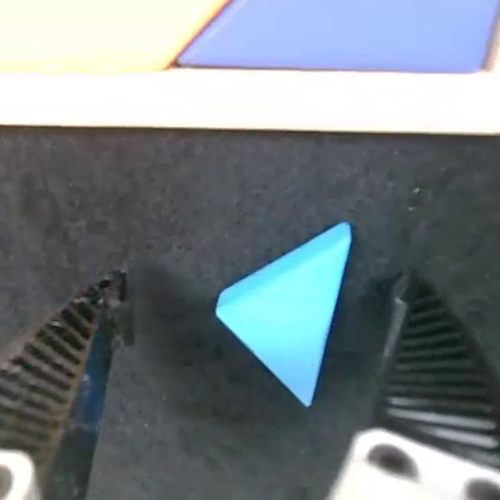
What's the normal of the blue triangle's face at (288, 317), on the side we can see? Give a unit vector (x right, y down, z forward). [-0.04, 0.54, -0.84]
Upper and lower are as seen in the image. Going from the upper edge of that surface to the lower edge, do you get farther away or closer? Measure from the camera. farther away
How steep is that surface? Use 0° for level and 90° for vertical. 2°
